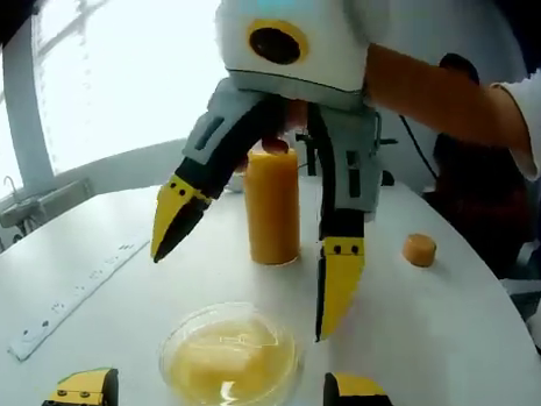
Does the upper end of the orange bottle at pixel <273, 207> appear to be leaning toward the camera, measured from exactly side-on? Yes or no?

Yes

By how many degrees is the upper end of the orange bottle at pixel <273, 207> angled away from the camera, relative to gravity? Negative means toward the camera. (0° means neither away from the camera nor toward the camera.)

4

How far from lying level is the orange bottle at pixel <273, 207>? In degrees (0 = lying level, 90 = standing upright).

84 degrees

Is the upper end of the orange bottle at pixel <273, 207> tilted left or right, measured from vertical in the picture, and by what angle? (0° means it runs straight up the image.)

0 degrees

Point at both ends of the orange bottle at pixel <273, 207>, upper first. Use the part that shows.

<272, 150> and <272, 264>

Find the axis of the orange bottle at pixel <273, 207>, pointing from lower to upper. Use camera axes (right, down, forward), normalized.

(0.00, -0.96, -0.27)

